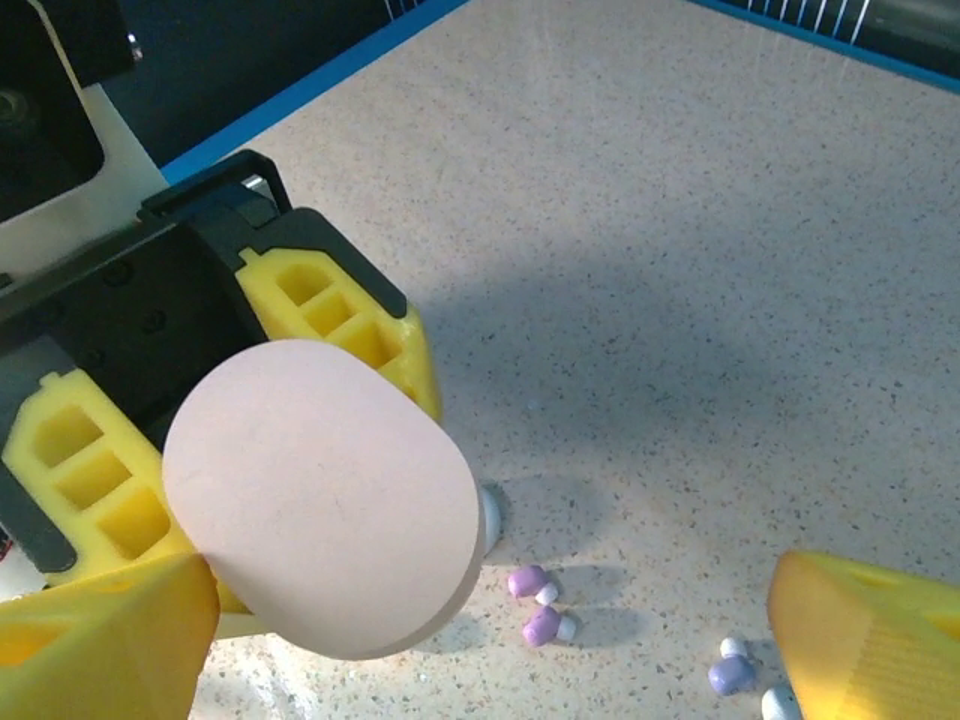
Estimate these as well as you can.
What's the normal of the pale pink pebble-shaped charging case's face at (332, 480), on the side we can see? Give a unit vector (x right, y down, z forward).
x=-0.07, y=-0.44, z=-0.89
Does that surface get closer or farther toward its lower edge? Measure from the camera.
Closer
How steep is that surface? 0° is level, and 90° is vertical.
10 degrees
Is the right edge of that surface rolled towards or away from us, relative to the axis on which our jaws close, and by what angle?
3 degrees towards us
